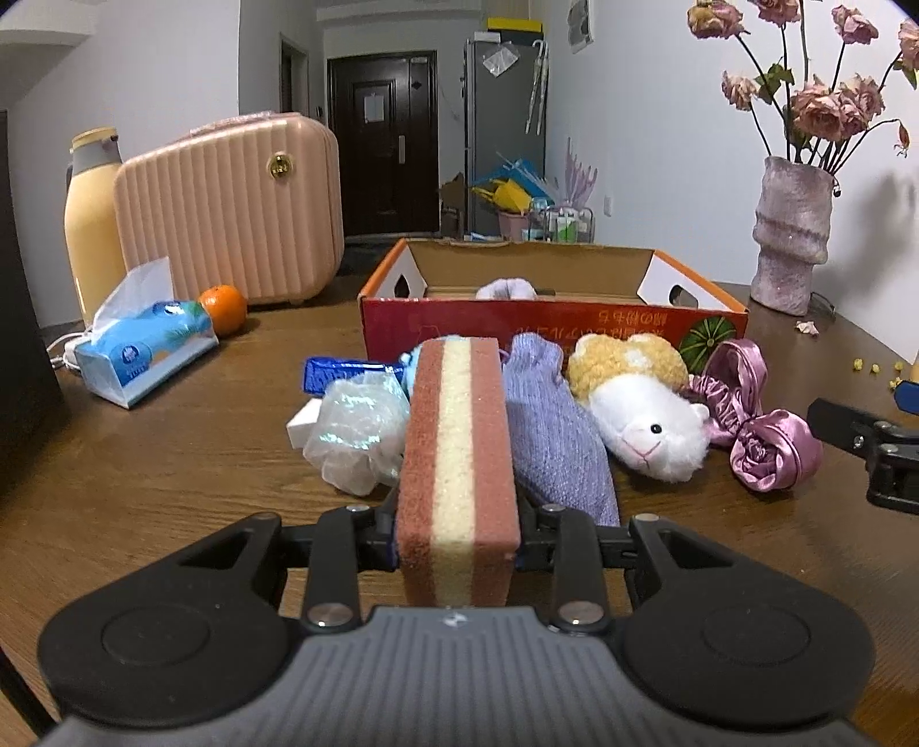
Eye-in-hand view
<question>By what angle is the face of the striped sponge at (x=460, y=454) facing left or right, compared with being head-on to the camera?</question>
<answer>Left by 1°.</answer>
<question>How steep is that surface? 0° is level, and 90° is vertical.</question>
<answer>6°.</answer>
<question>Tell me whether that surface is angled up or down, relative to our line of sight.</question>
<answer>Up.</answer>
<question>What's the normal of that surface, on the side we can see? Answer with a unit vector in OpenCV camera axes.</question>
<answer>x=-0.02, y=-0.81, z=-0.58</answer>
